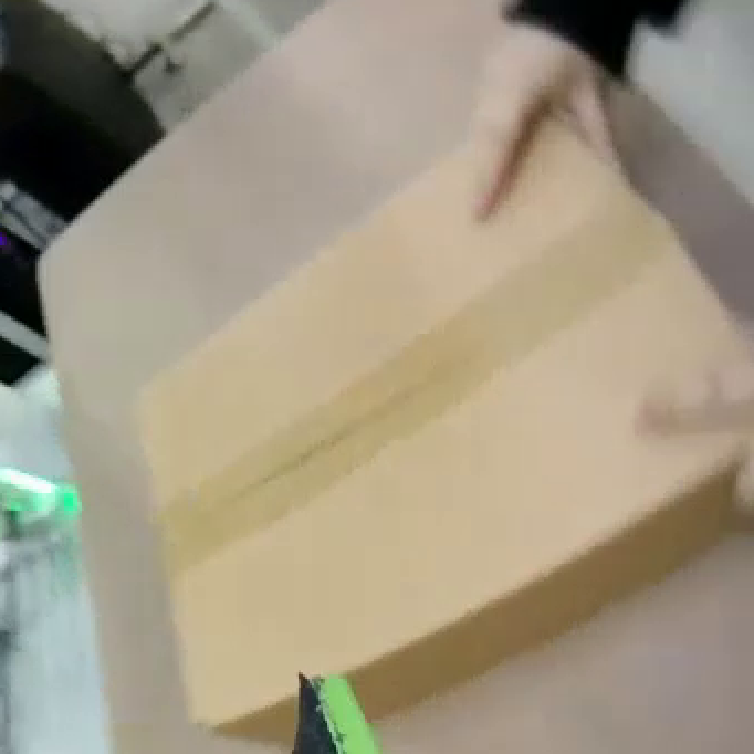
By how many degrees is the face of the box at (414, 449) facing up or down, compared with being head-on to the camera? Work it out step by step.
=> Normal (right, down, forward): [-0.47, -0.42, -0.78]
Result: 24 degrees up
